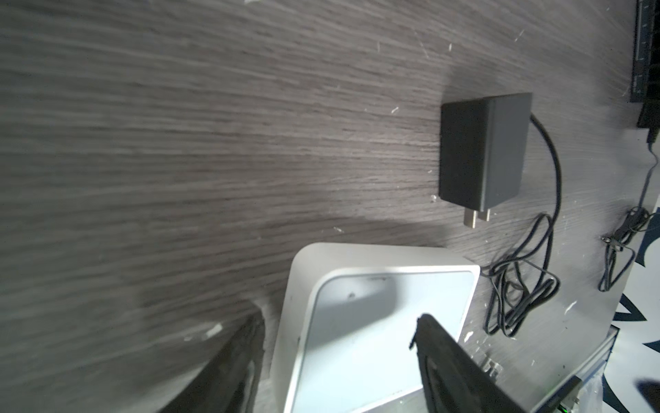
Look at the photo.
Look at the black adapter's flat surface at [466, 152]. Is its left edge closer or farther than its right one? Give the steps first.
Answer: Normal (right, down, forward): (-0.90, 0.25, -0.36)
Result: farther
